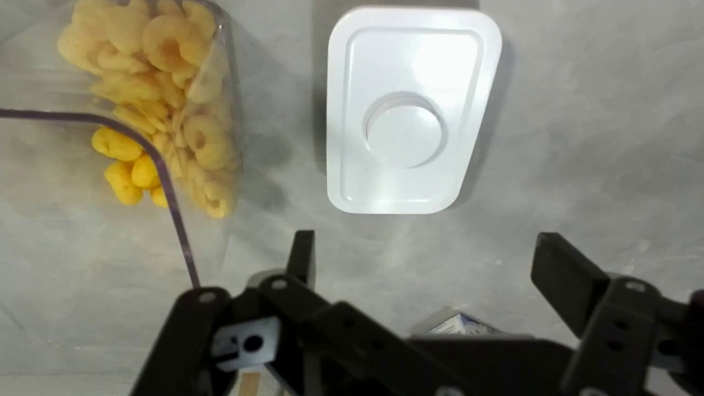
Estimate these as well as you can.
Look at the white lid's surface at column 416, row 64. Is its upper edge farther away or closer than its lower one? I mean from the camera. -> closer
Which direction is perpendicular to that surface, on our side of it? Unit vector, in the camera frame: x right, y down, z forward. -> (0.01, 0.65, -0.76)
